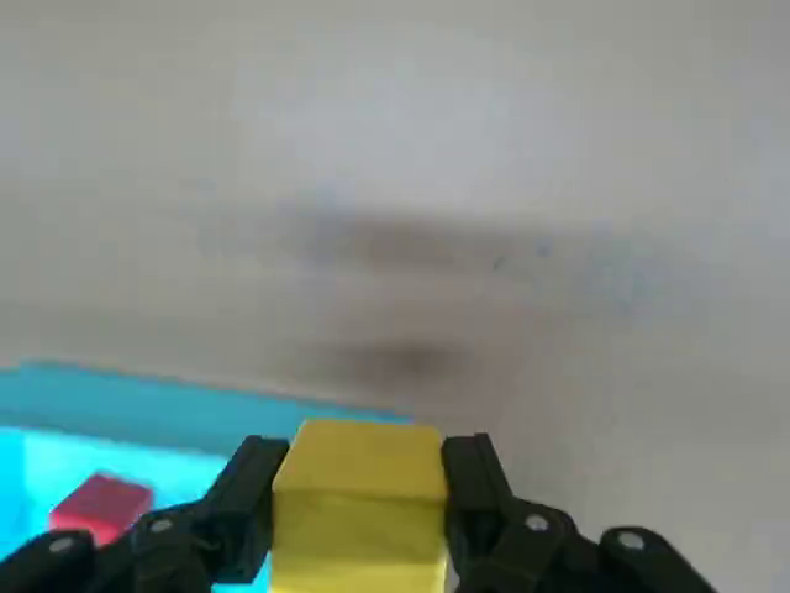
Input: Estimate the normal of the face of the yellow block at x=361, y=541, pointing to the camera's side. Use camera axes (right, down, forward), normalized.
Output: (0.00, 0.21, -0.98)
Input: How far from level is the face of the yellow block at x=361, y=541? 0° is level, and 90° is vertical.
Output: 3°
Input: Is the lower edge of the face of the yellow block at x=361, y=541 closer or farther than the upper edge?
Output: Farther
